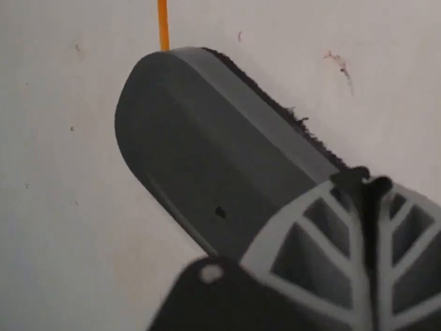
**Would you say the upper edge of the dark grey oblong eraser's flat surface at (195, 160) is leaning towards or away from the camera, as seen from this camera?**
Towards the camera

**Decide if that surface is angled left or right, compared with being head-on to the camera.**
Left

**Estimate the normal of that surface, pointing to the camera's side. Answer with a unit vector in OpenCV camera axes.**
[-0.64, 0.33, -0.70]

